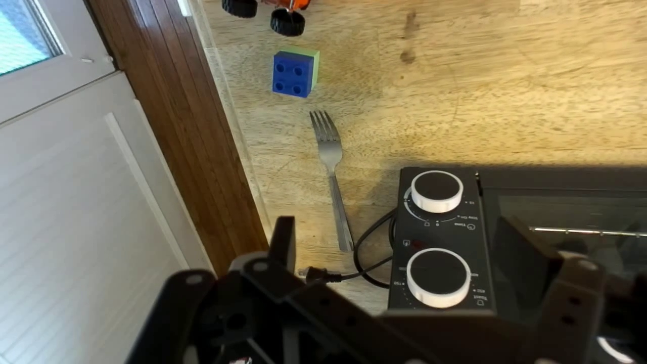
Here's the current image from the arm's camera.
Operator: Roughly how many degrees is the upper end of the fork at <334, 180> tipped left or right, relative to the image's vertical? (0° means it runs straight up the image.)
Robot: left by 9 degrees
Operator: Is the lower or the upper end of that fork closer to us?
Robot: the upper end
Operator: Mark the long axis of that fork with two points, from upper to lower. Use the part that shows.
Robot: <322, 109> and <345, 251>
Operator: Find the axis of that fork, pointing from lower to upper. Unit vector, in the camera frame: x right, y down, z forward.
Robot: (-0.15, -0.84, -0.53)
